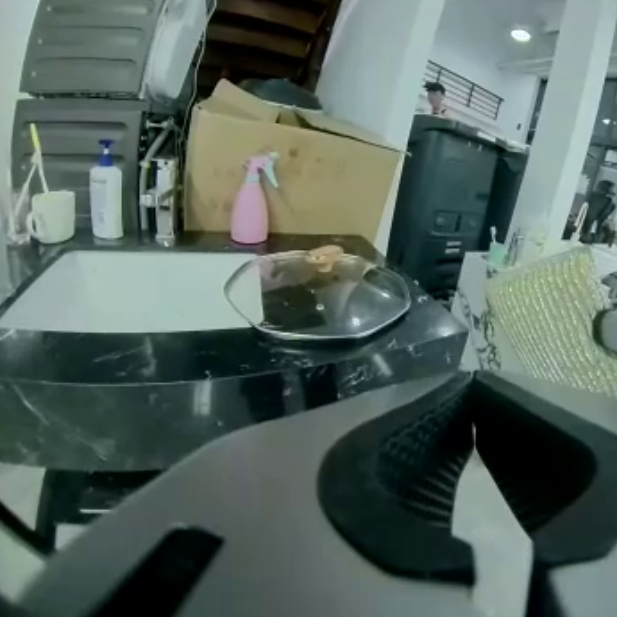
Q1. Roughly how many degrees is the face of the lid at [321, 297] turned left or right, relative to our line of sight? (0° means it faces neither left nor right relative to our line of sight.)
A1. 3° right

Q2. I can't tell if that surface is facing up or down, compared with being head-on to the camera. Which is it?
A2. up

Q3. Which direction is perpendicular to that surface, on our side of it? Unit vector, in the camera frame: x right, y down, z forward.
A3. x=0.00, y=-0.86, z=-0.52

